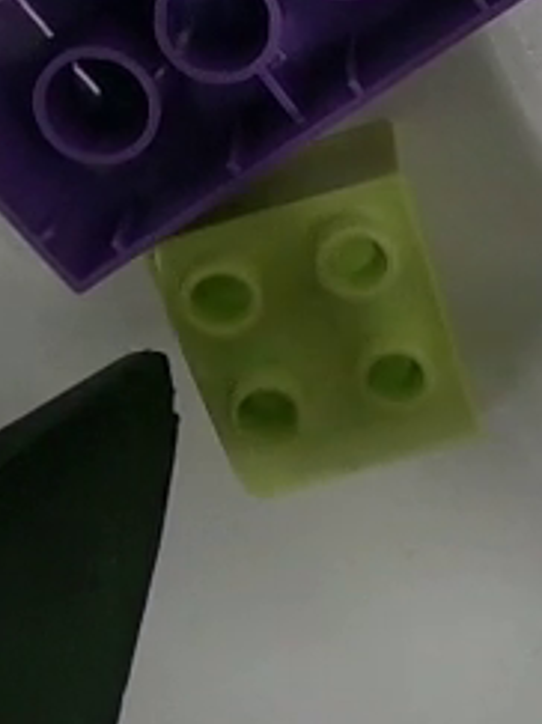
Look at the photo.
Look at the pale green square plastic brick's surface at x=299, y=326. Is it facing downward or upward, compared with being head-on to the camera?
Downward.
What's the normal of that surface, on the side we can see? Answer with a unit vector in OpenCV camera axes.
x=0.00, y=0.51, z=-0.86
